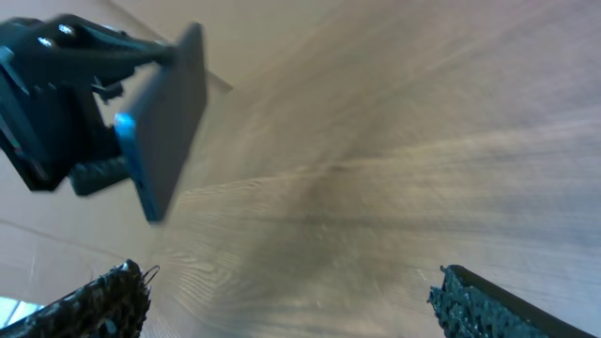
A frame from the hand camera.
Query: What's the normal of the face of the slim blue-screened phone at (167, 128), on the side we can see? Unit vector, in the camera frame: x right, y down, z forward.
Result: [0.99, 0.05, 0.09]
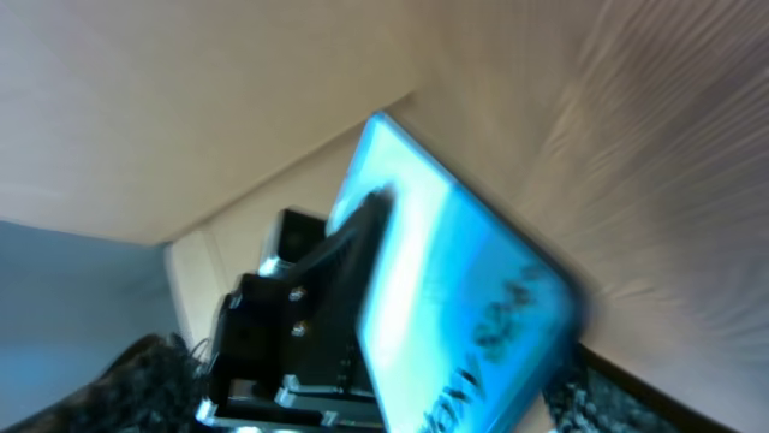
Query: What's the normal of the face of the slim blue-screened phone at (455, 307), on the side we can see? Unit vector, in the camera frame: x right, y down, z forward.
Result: [-0.86, -0.25, -0.44]
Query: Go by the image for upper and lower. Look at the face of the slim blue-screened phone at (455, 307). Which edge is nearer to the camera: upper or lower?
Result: lower
